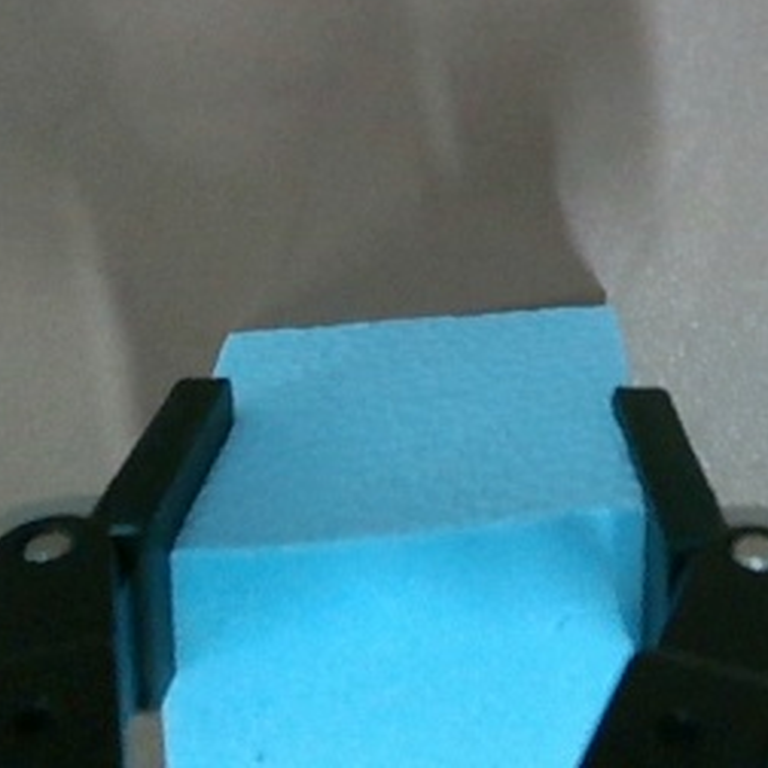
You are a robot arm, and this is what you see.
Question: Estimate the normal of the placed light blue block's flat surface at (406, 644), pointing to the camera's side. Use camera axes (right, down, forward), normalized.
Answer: (0.04, 0.36, -0.93)

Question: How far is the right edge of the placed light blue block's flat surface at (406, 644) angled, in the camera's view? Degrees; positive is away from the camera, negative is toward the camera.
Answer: 4

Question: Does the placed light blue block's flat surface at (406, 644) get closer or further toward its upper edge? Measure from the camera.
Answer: closer

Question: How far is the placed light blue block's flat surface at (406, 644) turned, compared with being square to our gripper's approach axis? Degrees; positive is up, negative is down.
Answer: -1

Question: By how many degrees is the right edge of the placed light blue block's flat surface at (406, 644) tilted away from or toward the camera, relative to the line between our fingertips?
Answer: 8 degrees away

